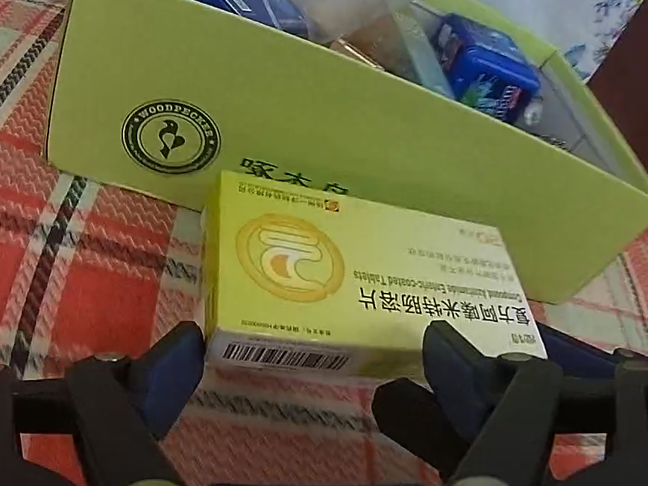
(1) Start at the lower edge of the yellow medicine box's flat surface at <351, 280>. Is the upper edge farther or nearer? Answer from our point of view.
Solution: farther
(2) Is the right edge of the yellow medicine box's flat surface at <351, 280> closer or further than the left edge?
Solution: further
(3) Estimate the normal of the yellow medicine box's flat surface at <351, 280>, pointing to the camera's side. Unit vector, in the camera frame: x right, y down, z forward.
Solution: (0.38, -0.61, -0.70)
